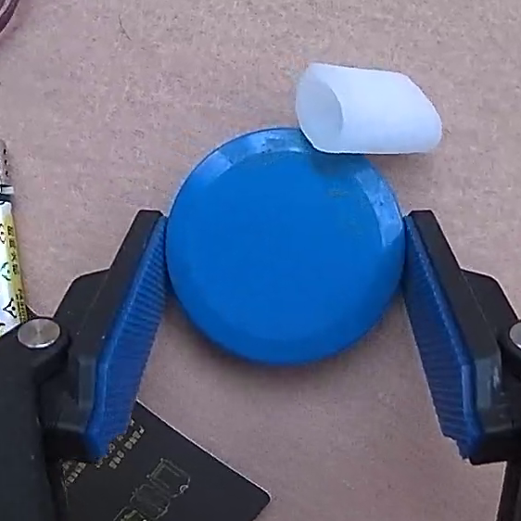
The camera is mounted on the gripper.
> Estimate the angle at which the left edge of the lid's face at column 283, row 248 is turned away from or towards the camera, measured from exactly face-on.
3 degrees away
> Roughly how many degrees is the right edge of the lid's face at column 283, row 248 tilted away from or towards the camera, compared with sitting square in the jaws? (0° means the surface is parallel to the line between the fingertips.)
3 degrees towards
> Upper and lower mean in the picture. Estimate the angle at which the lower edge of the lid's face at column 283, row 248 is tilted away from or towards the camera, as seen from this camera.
3 degrees away
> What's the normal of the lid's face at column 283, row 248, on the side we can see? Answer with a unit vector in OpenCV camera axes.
(-0.08, 0.07, -0.99)
